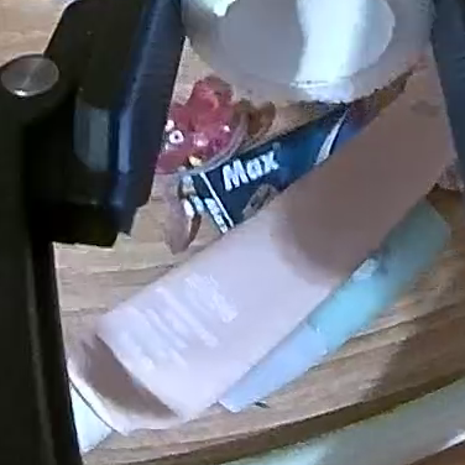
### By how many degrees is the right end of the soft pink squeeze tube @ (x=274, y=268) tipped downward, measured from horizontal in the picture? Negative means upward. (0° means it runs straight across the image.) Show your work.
Ends: right (x=446, y=109); left (x=88, y=405)
Result: -40

